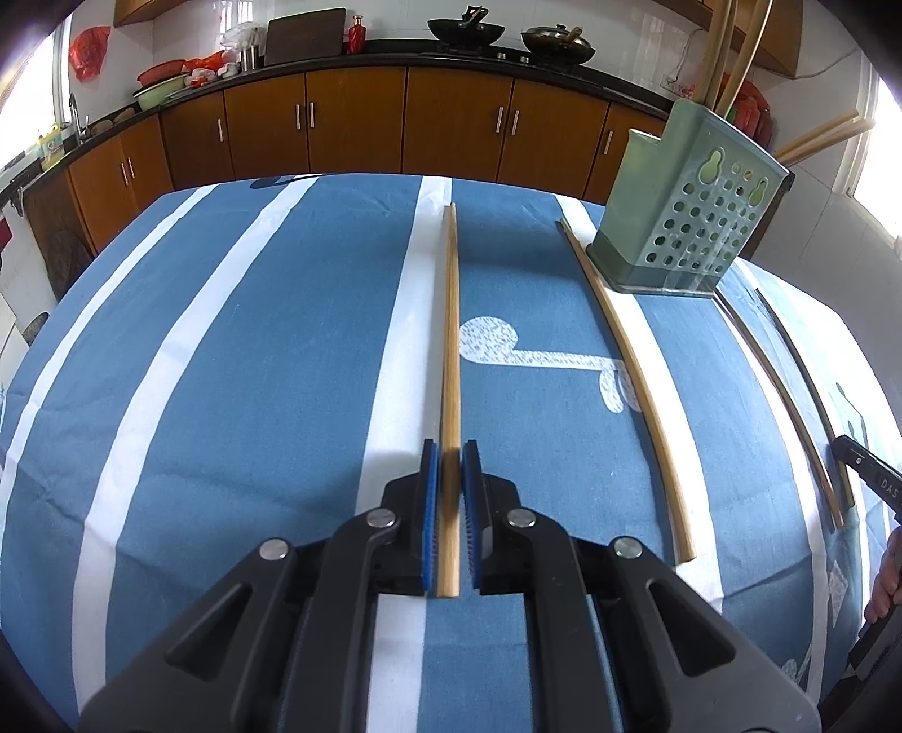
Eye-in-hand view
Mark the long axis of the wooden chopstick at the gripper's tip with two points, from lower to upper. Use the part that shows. 448,597 and 453,203
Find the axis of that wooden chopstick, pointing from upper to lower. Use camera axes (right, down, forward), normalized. [-0.01, 0.77, -0.64]
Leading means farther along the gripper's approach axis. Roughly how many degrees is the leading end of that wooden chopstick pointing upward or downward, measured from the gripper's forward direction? up by 35°
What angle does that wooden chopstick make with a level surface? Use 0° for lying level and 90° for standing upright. 1°
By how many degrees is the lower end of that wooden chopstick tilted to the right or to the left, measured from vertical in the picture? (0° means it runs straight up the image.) left by 1°
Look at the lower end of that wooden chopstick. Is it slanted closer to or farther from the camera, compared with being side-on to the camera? closer
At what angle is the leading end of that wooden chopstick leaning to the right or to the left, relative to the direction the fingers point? right by 1°
